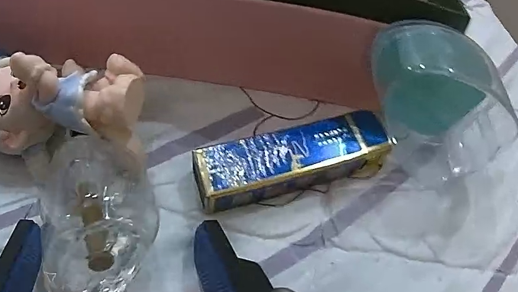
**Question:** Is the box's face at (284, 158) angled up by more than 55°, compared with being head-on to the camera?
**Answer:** no

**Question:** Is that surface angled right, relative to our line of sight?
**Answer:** yes

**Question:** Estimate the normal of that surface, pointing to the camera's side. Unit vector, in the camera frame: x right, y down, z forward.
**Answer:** x=0.14, y=-0.52, z=-0.84

